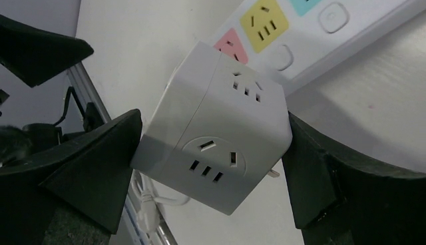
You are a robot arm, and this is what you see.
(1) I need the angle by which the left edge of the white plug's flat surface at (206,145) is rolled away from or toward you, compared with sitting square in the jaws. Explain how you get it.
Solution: Normal (right, down, forward): [-0.10, 0.51, -0.86]
Line between the fingertips: [1.00, 0.00, -0.03]
Result: 4° away from me
